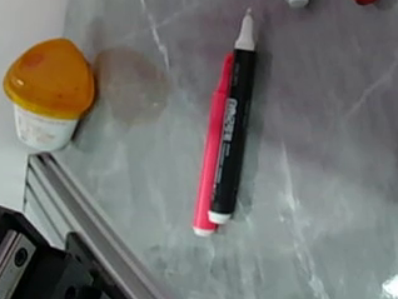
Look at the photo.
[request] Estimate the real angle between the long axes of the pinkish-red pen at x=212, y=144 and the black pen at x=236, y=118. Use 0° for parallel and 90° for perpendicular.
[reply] 2°
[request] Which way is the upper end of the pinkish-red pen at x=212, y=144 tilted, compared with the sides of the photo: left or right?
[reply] Right
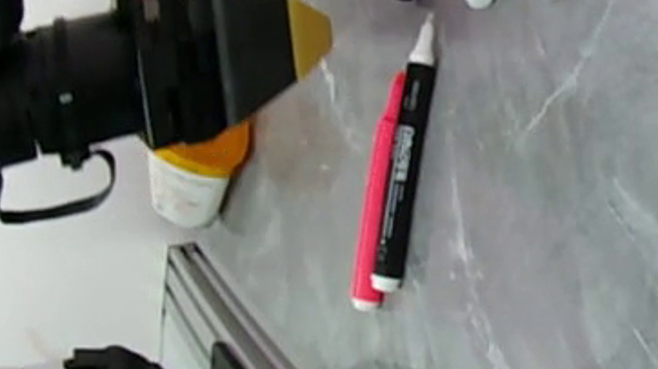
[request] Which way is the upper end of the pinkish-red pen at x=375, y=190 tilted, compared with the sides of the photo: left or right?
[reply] Right
